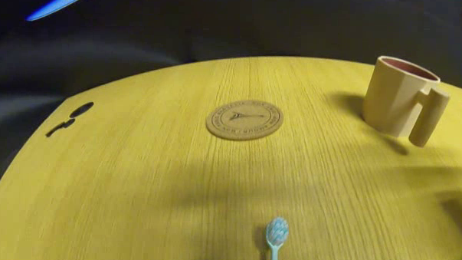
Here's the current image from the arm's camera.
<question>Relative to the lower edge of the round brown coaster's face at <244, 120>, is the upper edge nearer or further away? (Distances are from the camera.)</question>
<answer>further away</answer>
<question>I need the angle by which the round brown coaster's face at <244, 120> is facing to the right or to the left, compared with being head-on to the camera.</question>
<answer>6° left</answer>
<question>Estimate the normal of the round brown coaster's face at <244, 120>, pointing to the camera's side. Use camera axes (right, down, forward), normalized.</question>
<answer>x=-0.10, y=-0.81, z=-0.58</answer>
